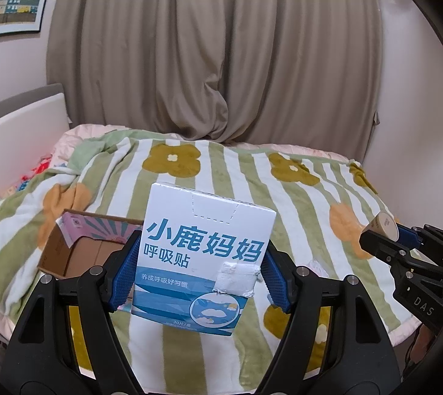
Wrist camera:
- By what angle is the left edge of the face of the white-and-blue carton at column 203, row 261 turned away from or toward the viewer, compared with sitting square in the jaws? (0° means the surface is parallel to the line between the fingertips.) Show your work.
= Normal (right, down, forward): x=0.07, y=0.03, z=-1.00
Line between the fingertips: x=0.99, y=0.00, z=0.12
Result: 3 degrees away from the viewer
